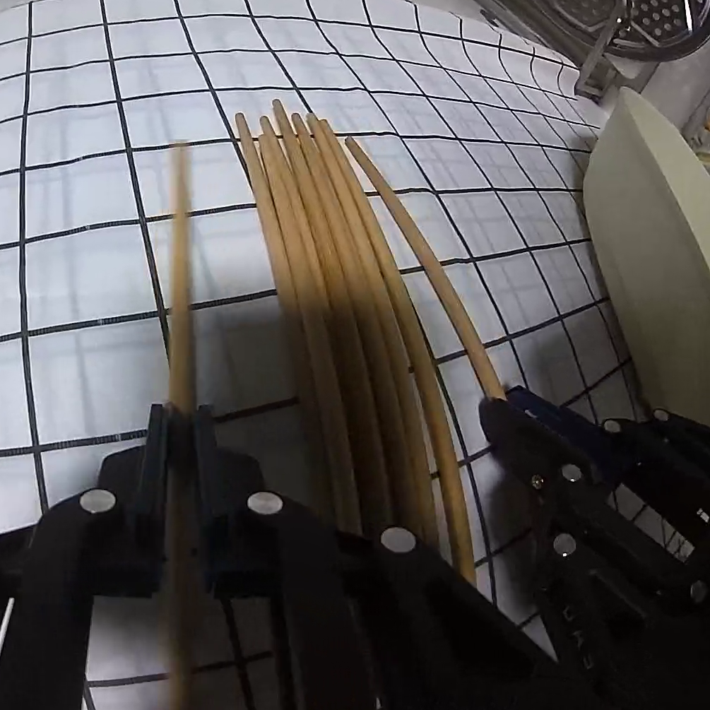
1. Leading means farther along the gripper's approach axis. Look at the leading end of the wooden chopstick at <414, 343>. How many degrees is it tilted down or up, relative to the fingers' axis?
Up by 49°.
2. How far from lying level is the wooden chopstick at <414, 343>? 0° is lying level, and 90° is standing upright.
0°.
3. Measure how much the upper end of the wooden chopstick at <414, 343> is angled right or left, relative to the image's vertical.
Left by 18°.
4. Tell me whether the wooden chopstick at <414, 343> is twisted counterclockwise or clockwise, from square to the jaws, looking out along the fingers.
Counterclockwise.
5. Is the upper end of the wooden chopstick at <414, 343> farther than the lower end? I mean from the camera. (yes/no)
Yes.
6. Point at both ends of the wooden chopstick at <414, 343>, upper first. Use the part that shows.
<315, 114> and <466, 584>
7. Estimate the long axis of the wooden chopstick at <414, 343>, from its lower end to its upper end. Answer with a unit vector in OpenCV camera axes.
(-0.28, -0.93, 0.24)
